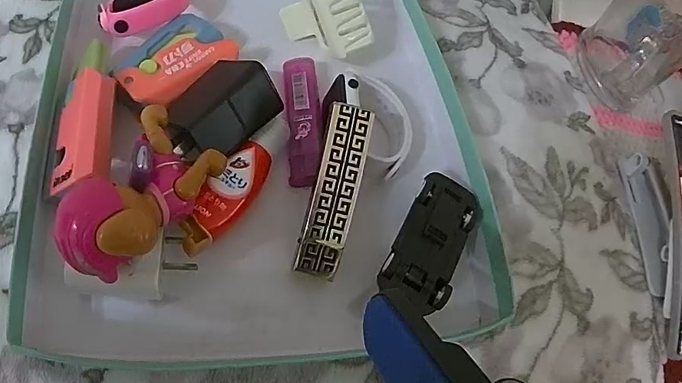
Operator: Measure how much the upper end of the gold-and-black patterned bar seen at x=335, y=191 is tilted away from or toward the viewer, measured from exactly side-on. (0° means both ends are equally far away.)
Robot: 3 degrees away from the viewer
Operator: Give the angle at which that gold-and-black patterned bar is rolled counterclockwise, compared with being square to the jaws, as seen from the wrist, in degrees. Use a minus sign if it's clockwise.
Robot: -15
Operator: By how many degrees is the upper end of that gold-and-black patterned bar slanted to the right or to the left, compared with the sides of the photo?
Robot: 14 degrees to the right
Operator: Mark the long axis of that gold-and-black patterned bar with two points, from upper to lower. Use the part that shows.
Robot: x=354, y=106 and x=312, y=275
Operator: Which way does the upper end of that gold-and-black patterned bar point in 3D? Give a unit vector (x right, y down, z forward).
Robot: x=0.23, y=-0.97, z=0.06
